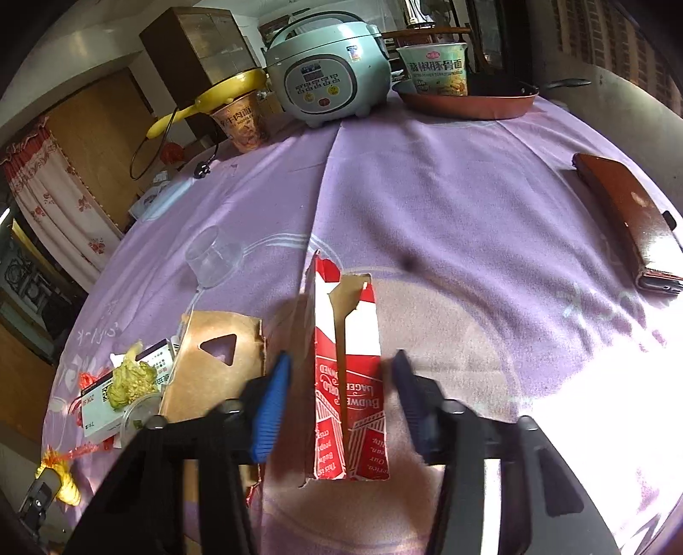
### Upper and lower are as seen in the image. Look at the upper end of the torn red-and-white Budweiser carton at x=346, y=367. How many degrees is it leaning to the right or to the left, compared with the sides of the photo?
left by 4 degrees

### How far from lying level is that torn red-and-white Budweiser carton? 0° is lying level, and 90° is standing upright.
5 degrees

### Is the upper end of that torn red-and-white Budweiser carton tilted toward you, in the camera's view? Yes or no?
no

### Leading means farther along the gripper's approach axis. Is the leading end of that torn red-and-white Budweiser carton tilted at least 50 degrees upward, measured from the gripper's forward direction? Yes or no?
no

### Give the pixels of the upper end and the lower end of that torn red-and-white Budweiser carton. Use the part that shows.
x=339, y=251 and x=353, y=482

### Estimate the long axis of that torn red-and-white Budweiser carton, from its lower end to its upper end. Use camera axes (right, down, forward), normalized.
(-0.05, -0.81, 0.59)

